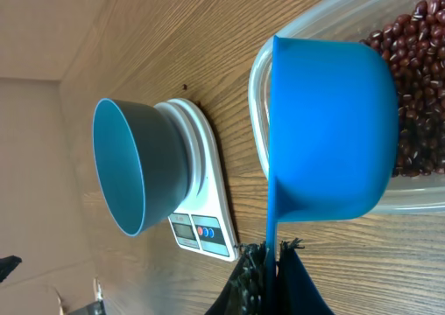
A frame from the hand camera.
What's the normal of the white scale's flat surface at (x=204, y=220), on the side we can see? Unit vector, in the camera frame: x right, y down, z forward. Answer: x=-0.78, y=0.25, z=-0.57
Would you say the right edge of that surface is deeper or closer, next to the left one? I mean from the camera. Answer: closer
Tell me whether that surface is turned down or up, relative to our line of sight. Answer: down
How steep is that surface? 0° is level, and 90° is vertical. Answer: 6 degrees
